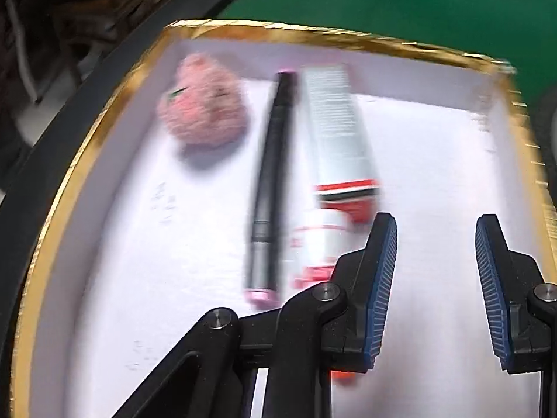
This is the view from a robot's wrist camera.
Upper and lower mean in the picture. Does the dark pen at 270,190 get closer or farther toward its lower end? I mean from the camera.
closer
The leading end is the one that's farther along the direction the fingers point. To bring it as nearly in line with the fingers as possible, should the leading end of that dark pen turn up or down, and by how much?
turn it 37 degrees down
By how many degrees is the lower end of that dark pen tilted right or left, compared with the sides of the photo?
7 degrees left
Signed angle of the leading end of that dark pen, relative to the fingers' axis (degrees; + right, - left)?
-10
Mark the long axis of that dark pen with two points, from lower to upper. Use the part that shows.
262,310 and 290,72
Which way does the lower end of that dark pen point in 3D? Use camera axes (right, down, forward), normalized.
x=-0.10, y=0.89, z=-0.45
